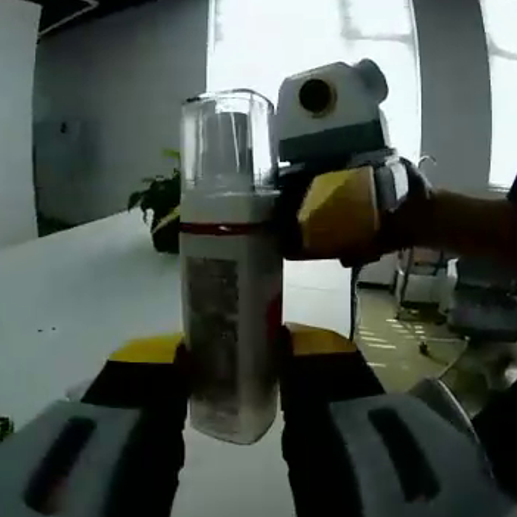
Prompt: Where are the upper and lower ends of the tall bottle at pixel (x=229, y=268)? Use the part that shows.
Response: (x=222, y=90) and (x=234, y=443)

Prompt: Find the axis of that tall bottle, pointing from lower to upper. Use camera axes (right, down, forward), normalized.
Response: (-0.03, -0.98, -0.19)

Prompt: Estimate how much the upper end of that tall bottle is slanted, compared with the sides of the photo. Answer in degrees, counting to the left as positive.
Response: 2

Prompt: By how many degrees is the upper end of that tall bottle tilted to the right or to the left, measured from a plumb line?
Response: Left by 4 degrees.

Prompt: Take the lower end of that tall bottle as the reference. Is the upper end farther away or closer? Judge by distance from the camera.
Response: Closer.

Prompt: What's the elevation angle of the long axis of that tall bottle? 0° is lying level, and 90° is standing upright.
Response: 77 degrees.

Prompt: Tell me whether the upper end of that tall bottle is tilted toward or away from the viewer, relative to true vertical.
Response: Away.

